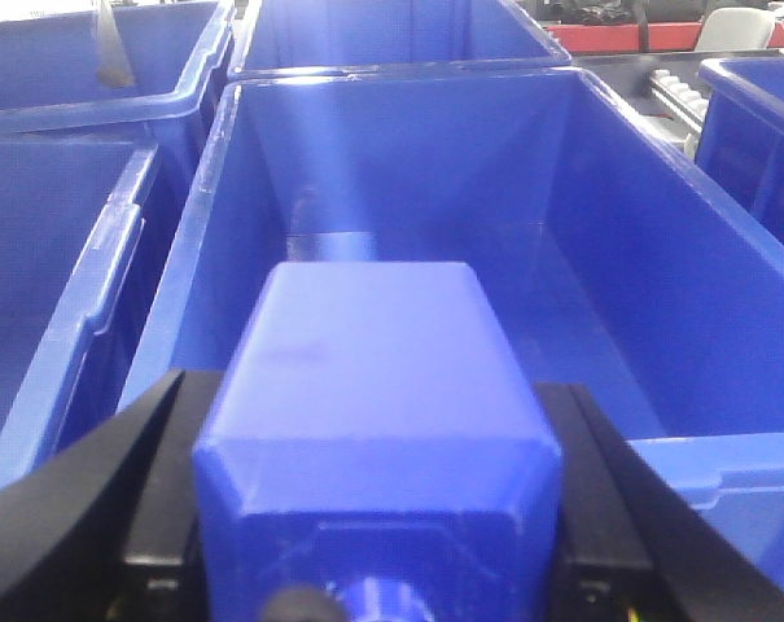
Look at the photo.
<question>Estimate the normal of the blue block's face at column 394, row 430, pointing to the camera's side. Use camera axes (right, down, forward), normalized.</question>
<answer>x=-0.02, y=-0.90, z=-0.43</answer>
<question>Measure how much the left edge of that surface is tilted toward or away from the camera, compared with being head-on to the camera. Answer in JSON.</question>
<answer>{"direction": "away", "degrees": 1}</answer>
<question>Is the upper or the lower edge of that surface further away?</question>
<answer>The upper edge.</answer>
